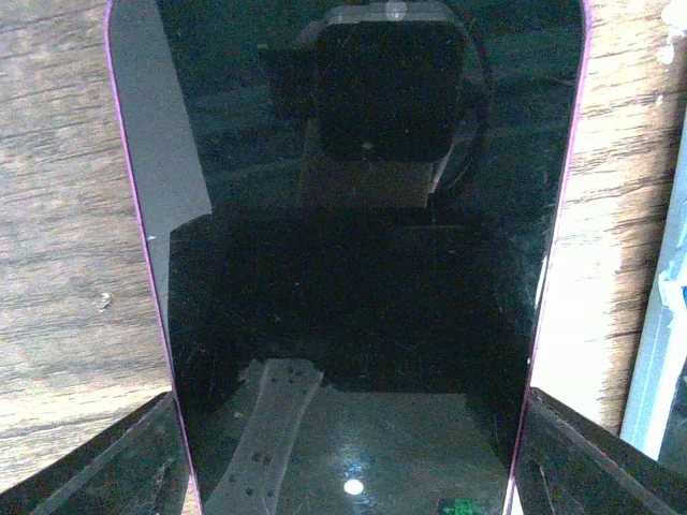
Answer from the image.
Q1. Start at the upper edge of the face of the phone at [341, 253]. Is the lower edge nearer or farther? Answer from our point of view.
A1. Farther.

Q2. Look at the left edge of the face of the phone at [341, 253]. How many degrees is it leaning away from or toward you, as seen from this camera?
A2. Away by 3°.

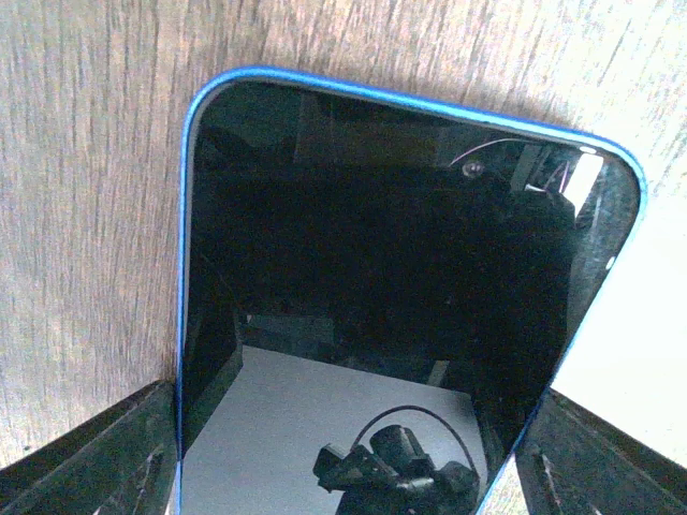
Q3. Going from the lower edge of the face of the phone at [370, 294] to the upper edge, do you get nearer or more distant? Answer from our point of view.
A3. Nearer.

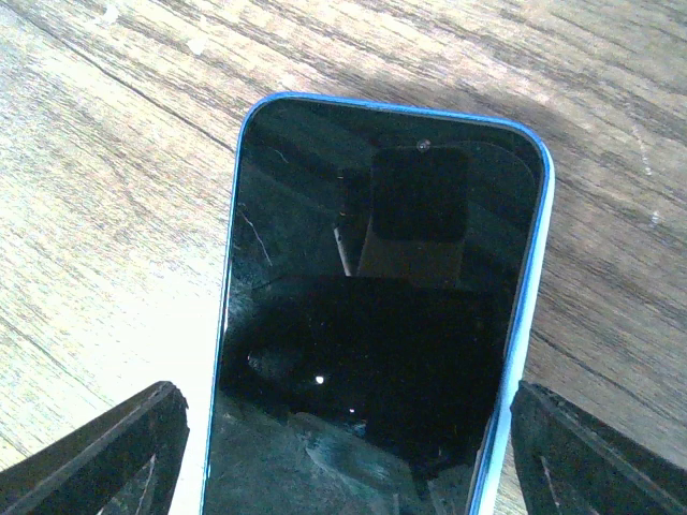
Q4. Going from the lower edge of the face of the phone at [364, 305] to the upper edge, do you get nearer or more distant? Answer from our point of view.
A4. Nearer.

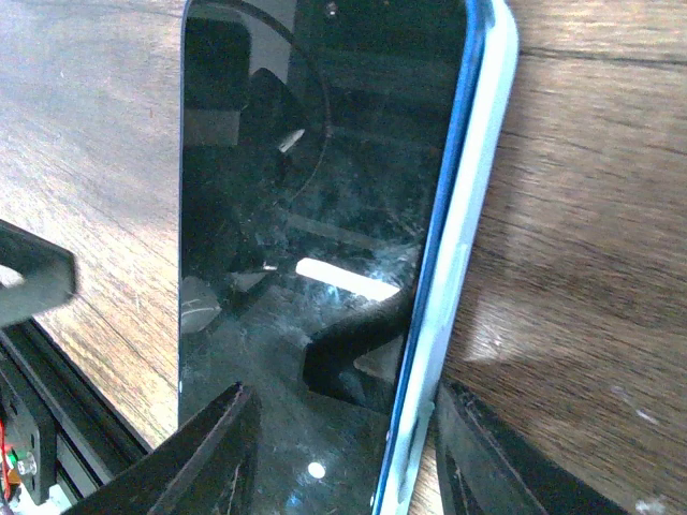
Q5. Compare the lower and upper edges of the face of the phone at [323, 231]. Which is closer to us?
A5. Upper.

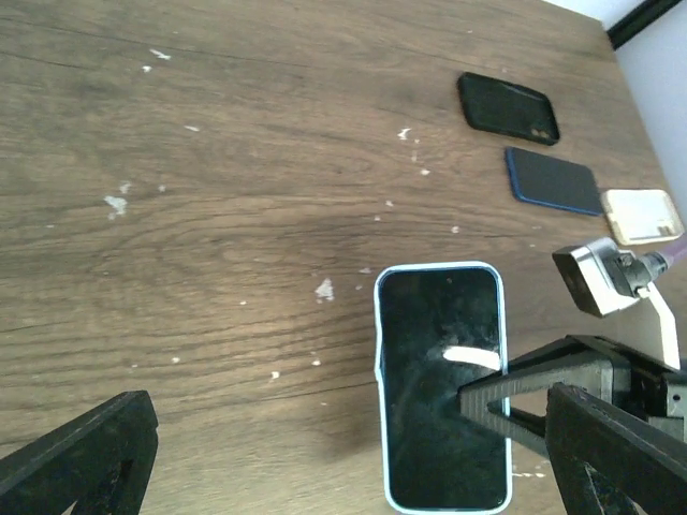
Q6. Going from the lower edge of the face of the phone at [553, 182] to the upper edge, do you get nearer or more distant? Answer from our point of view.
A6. More distant.

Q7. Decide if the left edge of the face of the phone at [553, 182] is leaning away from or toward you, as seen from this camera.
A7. Toward.

